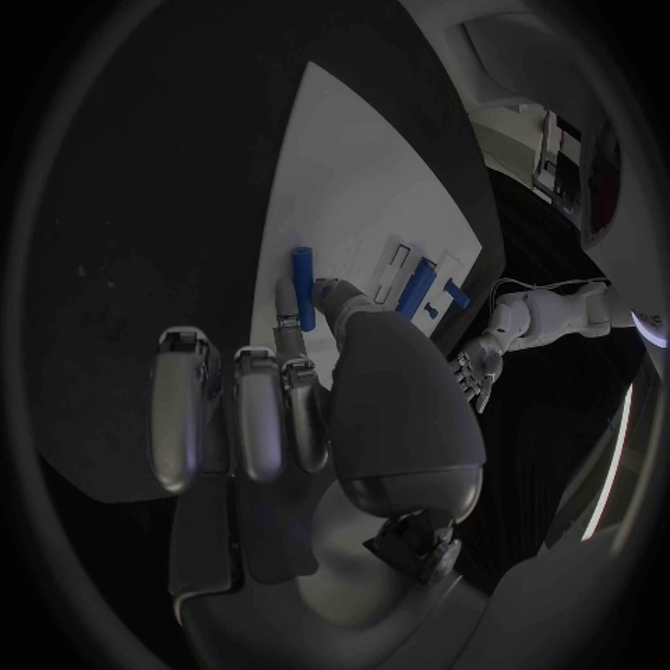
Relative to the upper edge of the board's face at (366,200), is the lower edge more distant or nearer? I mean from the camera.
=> more distant
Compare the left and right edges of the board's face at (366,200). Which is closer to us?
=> the left edge
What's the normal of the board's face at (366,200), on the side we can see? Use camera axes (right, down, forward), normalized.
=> [0.49, 0.66, -0.57]
